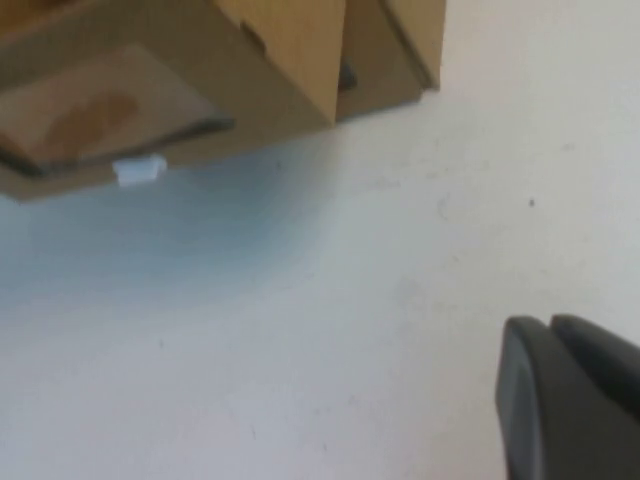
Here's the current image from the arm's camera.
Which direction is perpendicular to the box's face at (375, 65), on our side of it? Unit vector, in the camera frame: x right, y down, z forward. x=-0.13, y=0.86, z=-0.50
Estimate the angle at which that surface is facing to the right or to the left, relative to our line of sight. 6 degrees left
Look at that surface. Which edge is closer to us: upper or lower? upper
